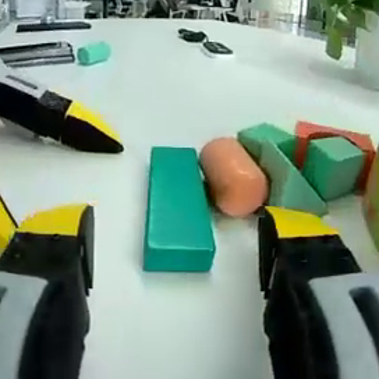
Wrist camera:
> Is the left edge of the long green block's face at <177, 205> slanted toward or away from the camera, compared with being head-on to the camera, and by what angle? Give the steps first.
Normal (right, down, forward): x=0.08, y=-0.80, z=-0.60
Result: 6° toward
